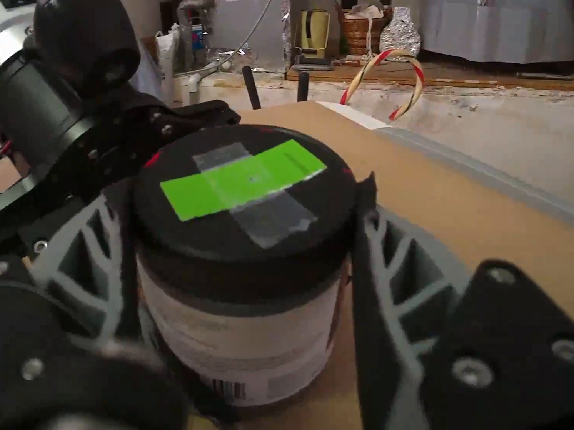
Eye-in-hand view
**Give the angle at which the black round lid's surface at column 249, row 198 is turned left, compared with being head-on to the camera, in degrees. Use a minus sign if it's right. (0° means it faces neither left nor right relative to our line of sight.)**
0

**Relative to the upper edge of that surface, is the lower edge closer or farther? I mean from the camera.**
Closer

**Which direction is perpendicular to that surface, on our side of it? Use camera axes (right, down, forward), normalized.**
[0.06, -0.68, -0.73]

